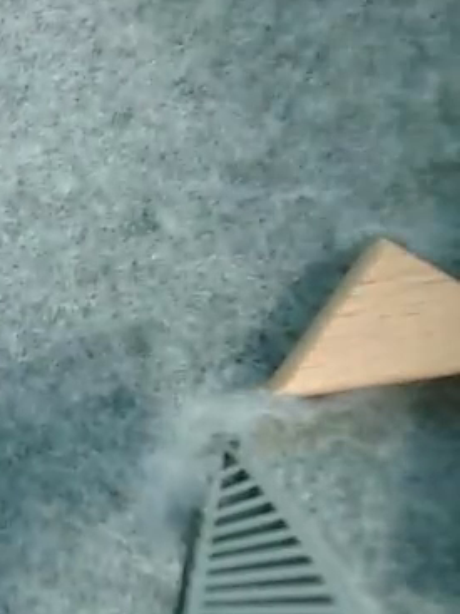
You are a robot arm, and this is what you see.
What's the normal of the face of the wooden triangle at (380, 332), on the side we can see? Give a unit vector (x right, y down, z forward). [0.15, -0.17, -0.97]
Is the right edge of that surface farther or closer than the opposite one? Farther
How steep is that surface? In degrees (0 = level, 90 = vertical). 4 degrees
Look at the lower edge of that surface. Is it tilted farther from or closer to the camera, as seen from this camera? Closer
